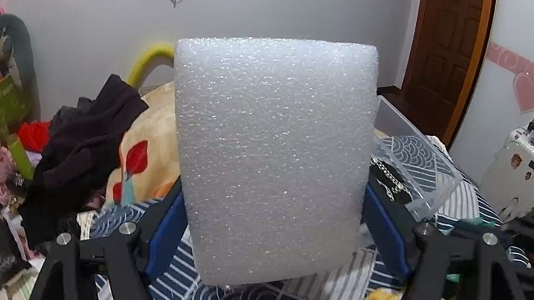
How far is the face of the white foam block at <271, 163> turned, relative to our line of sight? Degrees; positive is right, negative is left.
11
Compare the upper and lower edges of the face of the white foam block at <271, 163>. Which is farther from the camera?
Lower.
